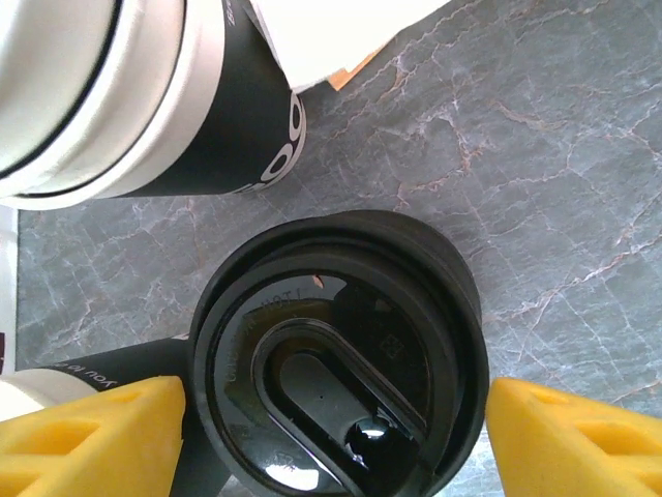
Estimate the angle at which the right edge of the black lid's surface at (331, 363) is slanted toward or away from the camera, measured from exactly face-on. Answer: Toward by 13 deg.
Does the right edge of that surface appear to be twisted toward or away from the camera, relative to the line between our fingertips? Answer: Toward.
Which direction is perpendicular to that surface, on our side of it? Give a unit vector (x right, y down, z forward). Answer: [-0.21, 0.01, -0.98]
